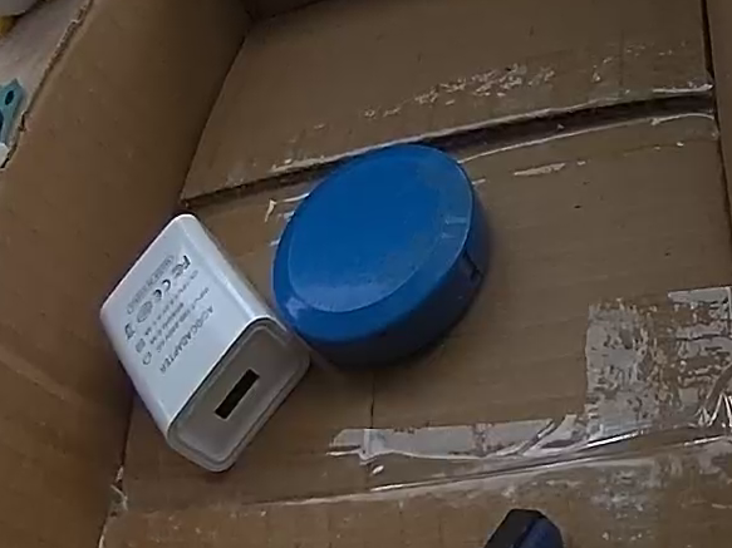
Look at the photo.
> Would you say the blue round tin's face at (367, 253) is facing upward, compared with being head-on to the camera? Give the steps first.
Normal (right, down, forward): (-0.47, -0.49, -0.74)
Result: yes
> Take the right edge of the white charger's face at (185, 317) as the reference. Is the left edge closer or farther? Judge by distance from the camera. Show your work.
Normal (right, down, forward): (-0.47, -0.50, -0.73)
Result: farther
